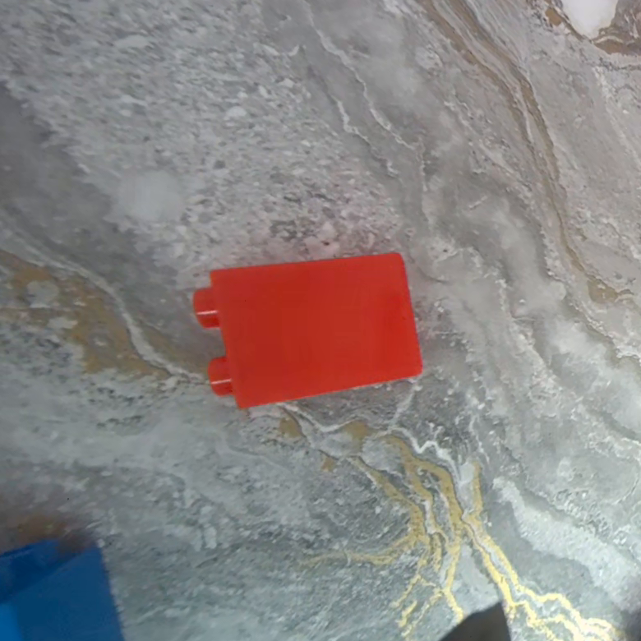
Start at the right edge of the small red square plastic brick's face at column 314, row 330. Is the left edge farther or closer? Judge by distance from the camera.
farther
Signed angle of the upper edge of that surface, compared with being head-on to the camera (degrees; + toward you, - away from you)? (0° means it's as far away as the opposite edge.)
0
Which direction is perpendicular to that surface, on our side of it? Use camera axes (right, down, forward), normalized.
(-0.17, -0.01, -0.99)
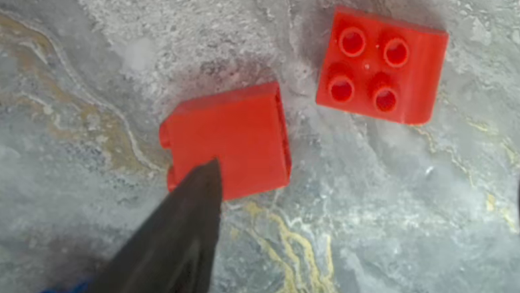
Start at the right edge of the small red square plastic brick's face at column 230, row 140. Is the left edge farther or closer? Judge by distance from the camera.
farther
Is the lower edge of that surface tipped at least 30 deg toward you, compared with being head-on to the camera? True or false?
false
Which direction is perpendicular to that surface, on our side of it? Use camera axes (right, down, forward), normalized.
(-0.11, 0.38, -0.92)
